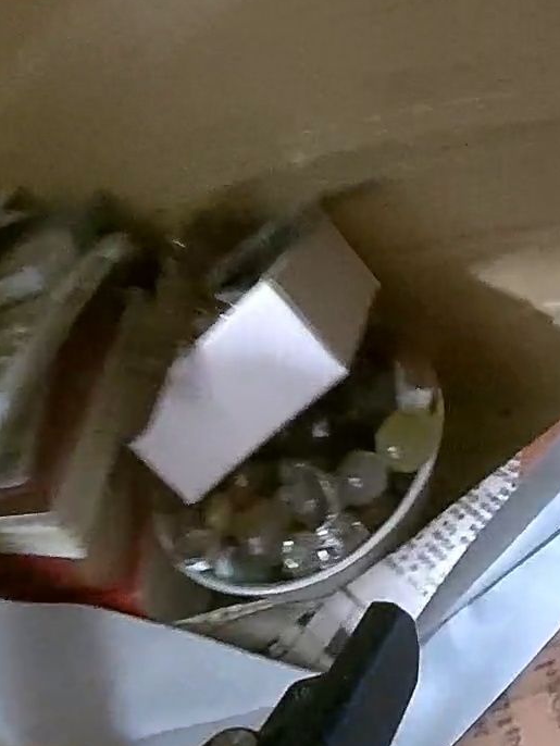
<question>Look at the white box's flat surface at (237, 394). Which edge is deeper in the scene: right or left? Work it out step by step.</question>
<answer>Normal (right, down, forward): [-0.15, 0.51, -0.85]
Result: the left edge</answer>
